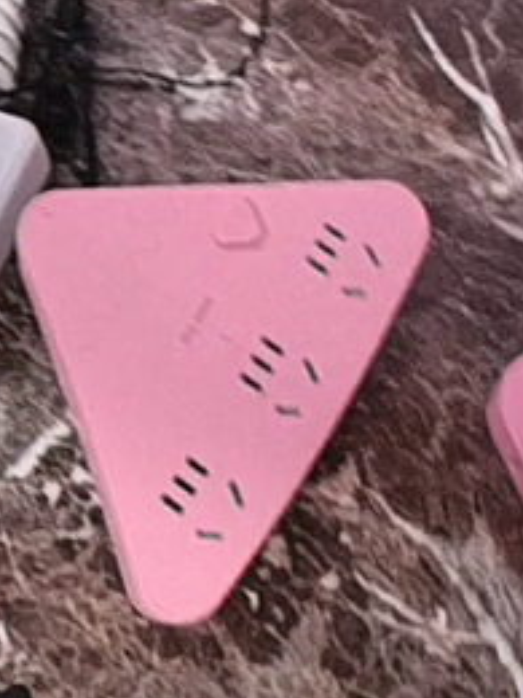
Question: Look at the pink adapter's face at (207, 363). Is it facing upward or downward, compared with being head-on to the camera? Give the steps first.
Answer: Normal (right, down, forward): x=0.21, y=-0.24, z=-0.95
Result: Upward

